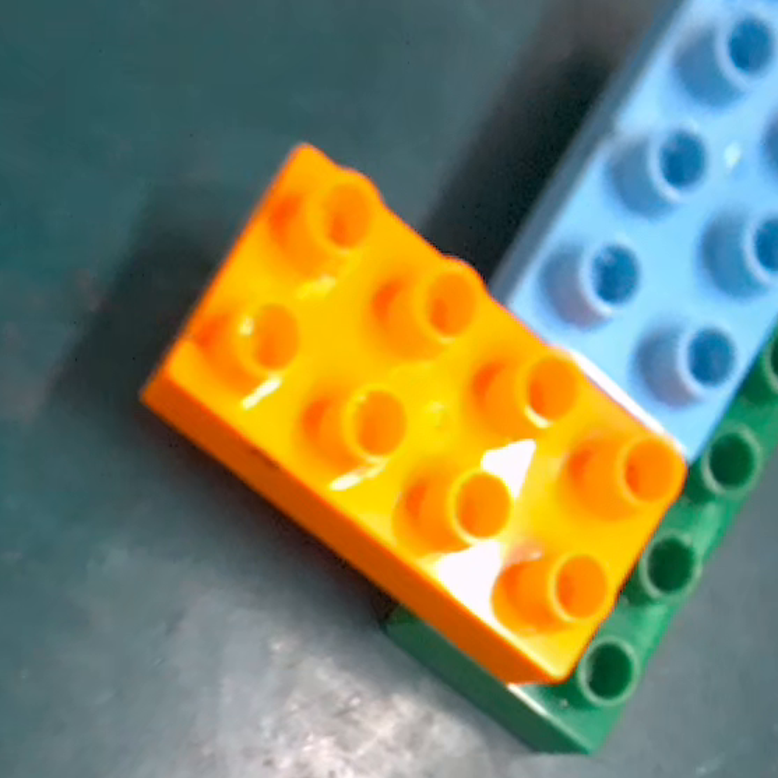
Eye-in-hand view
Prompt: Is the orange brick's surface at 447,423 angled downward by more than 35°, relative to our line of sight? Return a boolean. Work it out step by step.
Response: Normal (right, down, forward): [0.49, -0.30, -0.81]
Result: false

